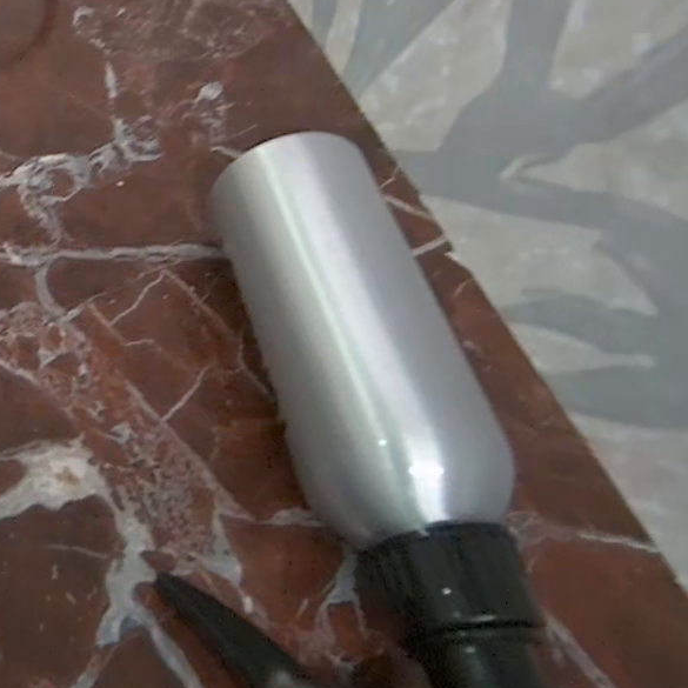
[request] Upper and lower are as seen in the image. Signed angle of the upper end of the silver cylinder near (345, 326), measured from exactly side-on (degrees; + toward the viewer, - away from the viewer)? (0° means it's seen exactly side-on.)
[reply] -27
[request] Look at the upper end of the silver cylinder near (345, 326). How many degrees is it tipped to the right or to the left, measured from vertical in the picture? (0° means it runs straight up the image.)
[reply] Left by 24°.
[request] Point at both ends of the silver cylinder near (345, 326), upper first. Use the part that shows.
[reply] (264, 144) and (437, 532)
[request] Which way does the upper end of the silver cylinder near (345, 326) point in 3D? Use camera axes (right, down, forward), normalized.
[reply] x=-0.32, y=-0.85, z=0.42
